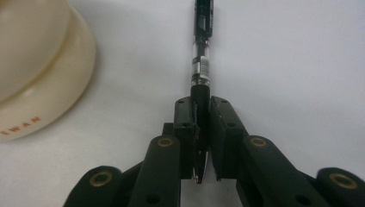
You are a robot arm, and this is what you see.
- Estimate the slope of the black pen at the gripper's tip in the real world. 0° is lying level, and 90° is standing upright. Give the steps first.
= Ends: upper (201, 0); lower (200, 183)
Axis, lower to upper (right, down, forward): (0.03, -0.96, 0.28)
Up: (0.00, -0.40, -0.92)
Result: 7°
